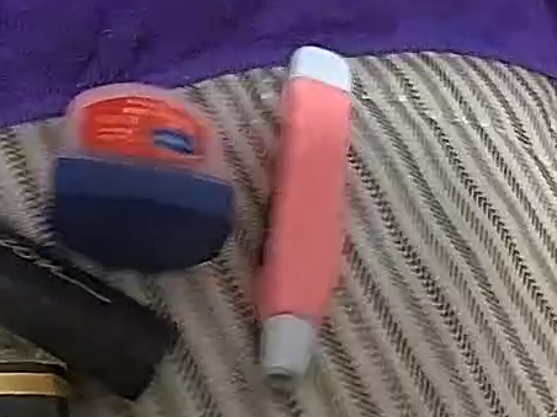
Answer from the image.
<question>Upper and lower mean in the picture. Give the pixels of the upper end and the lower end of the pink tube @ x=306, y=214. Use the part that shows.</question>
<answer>x=320, y=47 and x=282, y=379</answer>
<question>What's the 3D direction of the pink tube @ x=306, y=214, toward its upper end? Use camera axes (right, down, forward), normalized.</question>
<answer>(0.12, -0.80, 0.59)</answer>
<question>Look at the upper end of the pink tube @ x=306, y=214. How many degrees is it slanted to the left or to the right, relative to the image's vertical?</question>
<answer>7 deg right</answer>
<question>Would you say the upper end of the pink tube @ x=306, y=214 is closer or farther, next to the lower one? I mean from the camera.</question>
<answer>farther</answer>
